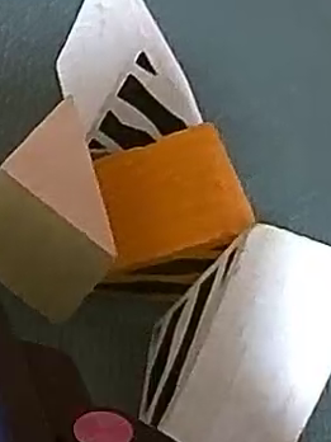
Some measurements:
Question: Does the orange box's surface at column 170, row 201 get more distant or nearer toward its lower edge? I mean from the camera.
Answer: Nearer

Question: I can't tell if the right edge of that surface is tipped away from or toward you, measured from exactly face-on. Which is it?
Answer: Toward me

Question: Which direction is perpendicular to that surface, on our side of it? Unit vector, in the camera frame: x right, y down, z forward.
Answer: x=-0.29, y=-0.41, z=-0.87

